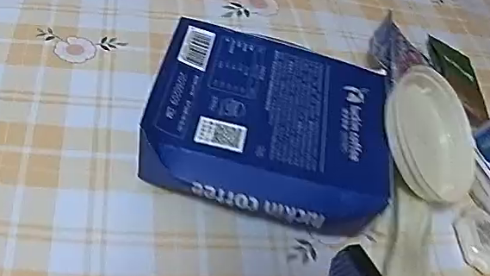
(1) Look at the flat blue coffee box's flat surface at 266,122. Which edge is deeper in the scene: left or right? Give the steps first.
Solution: Normal (right, down, forward): x=0.21, y=-0.63, z=-0.74
Result: right
